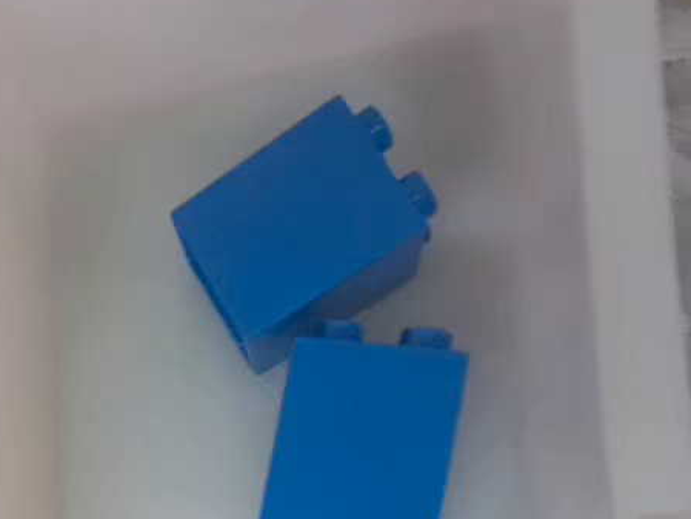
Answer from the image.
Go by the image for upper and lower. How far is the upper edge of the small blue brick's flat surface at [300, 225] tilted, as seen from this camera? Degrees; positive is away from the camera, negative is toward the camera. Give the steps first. Normal (right, down, forward): x=-0.01, y=-0.33, z=-0.95
Result: 21
